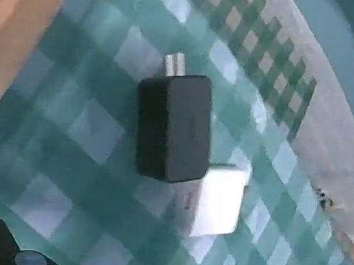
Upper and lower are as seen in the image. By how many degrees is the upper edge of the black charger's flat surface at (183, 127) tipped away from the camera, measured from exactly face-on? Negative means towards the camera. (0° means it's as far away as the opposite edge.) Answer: -4
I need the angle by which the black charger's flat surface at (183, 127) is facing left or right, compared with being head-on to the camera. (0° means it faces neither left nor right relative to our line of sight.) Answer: right by 38°
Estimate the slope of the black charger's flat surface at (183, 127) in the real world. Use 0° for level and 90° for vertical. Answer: 1°
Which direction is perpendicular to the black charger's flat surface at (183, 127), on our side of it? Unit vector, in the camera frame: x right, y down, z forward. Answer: [0.60, 0.07, -0.79]
